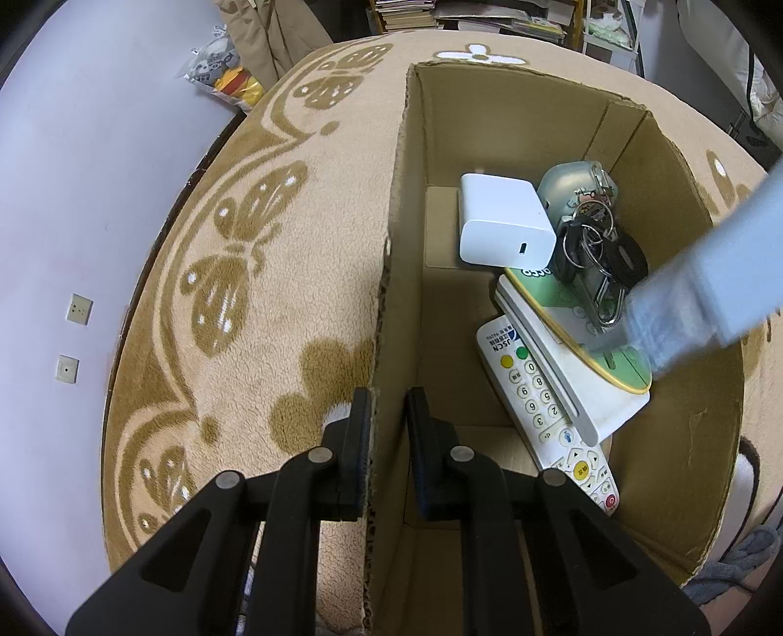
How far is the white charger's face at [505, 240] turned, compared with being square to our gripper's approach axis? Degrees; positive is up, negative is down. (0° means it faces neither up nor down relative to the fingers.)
-35
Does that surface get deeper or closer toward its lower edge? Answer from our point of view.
Deeper.
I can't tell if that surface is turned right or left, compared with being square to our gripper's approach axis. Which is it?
Left.
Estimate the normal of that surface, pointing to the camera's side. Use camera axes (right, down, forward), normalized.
[-0.19, 0.75, -0.63]
